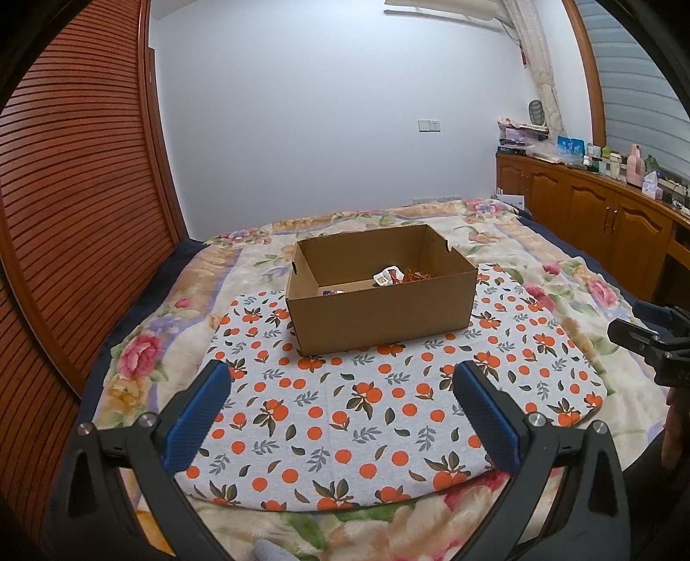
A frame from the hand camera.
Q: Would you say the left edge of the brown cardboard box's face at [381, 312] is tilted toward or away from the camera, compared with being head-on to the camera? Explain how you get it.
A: Normal (right, down, forward): [0.11, 0.53, -0.84]
Result: toward the camera
